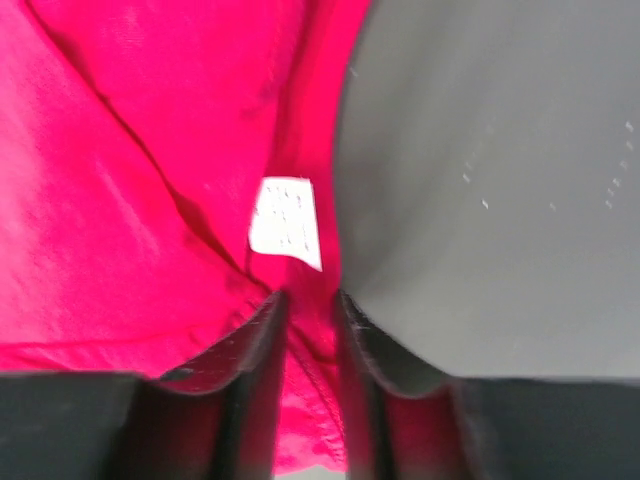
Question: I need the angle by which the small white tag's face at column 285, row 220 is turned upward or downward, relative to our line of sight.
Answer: 25 deg downward.

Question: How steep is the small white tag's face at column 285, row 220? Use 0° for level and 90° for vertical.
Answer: 2 deg.

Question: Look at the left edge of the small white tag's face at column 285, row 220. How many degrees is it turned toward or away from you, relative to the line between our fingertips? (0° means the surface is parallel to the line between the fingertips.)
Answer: 3 deg away from me.

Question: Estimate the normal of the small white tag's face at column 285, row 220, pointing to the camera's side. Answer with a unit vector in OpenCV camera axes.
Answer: (-0.04, 0.46, -0.89)

